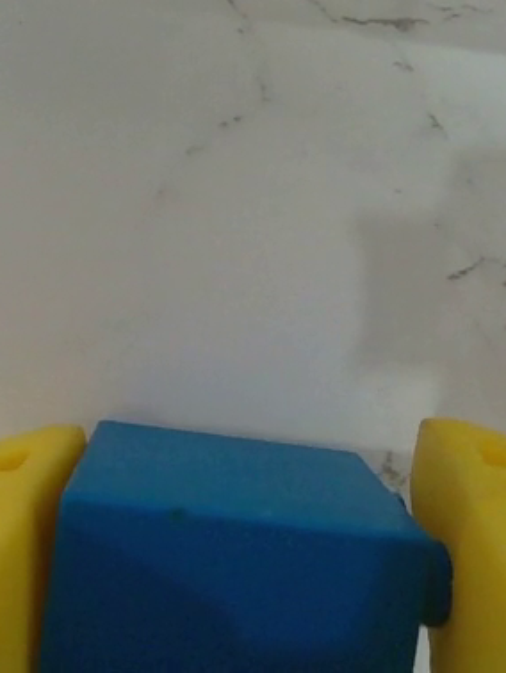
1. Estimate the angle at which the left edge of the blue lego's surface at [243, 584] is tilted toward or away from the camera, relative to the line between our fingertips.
toward the camera by 4 degrees
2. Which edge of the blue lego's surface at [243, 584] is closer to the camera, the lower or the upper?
the upper edge
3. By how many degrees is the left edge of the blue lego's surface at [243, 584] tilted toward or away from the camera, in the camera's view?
toward the camera by 3 degrees
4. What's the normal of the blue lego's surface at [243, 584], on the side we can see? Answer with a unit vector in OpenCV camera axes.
[0.07, 0.17, -0.98]
